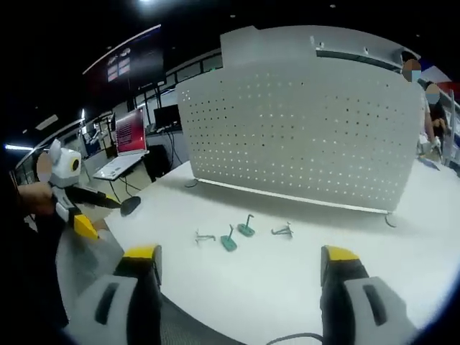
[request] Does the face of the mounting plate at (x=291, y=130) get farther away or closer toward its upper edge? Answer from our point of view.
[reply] Closer
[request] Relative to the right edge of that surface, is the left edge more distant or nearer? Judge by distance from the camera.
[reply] More distant
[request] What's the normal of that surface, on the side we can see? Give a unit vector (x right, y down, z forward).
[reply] x=-0.52, y=0.44, z=-0.73
